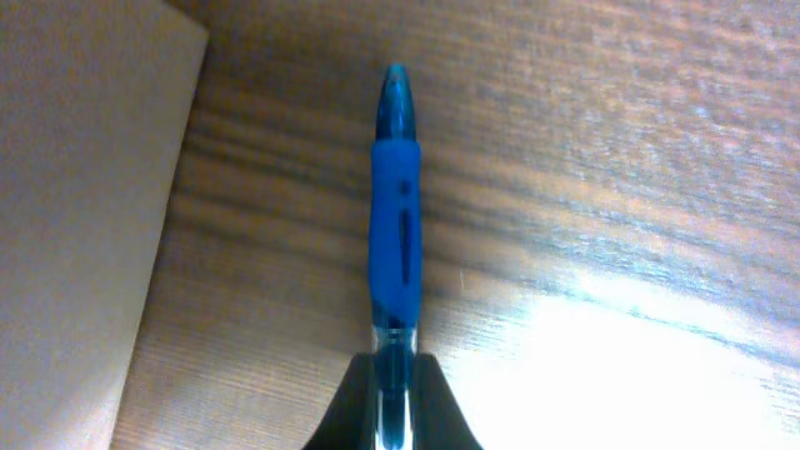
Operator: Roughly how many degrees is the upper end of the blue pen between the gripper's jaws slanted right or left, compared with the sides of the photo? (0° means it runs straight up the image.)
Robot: 0°
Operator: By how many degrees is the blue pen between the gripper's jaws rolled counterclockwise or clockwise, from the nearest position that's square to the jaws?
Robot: 0°
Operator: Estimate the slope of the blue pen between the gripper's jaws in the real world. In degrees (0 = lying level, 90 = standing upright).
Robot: 9°
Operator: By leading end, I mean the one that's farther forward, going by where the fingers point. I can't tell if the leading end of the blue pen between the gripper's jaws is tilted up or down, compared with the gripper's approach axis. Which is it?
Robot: up
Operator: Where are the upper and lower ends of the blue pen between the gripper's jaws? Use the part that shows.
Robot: 396,65 and 395,449
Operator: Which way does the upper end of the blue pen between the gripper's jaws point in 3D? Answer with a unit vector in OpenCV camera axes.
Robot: [0.00, -1.00, 0.03]
